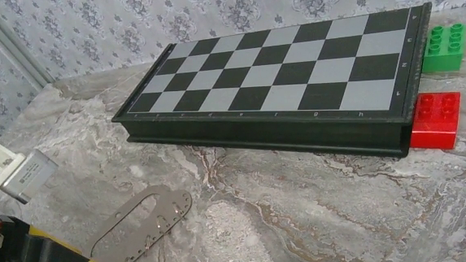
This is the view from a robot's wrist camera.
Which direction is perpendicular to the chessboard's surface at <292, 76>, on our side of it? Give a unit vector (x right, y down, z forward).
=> (-0.32, -0.71, -0.63)
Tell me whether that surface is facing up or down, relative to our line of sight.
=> Up.
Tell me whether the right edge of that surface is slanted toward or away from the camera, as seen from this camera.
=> Toward.
